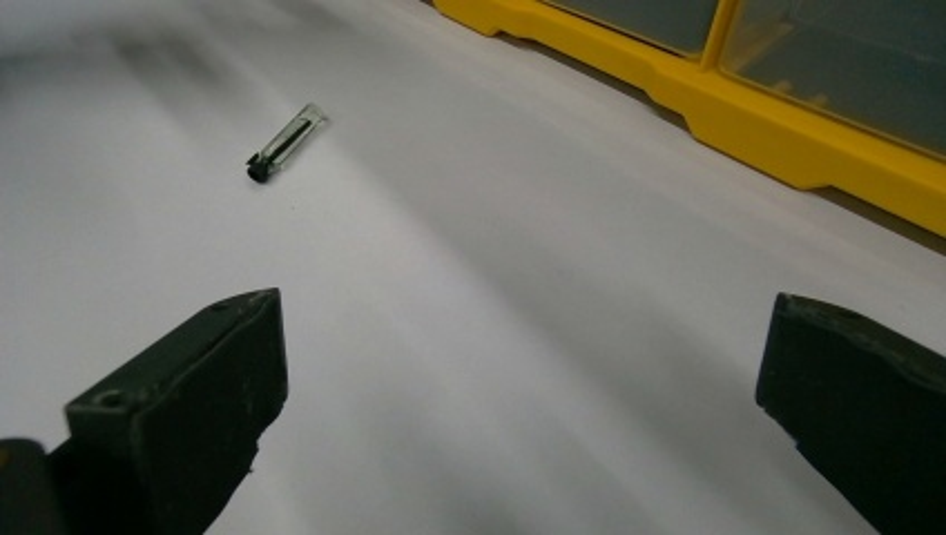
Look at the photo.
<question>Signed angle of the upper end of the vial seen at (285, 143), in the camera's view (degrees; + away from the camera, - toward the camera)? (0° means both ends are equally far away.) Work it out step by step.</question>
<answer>Ends: upper (318, 108); lower (252, 178)
Axis, lower to upper (right, down, forward): (0.34, -0.75, 0.57)
Result: 35</answer>
